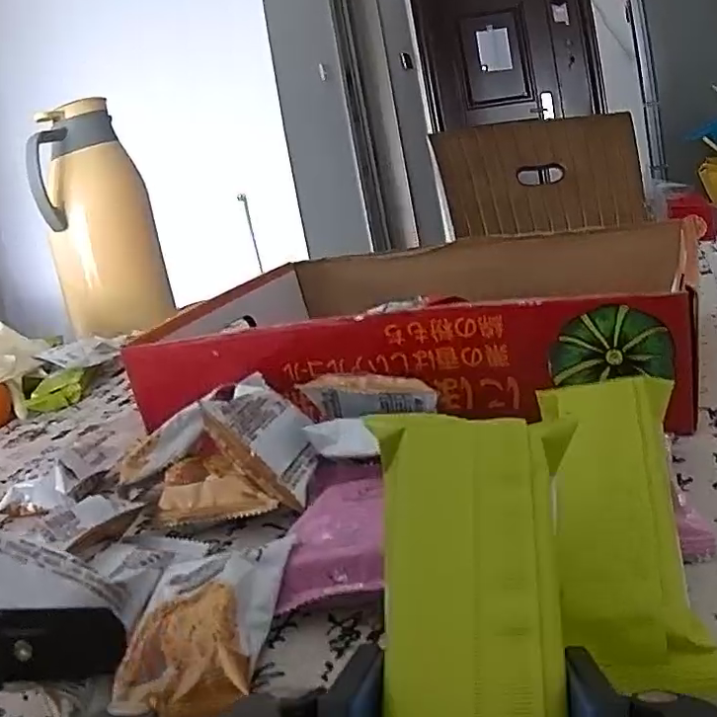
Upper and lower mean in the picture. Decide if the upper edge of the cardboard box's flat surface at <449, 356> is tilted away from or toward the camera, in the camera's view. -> toward
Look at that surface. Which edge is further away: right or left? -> the left edge
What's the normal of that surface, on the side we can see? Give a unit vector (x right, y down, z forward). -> x=-0.39, y=0.36, z=-0.85
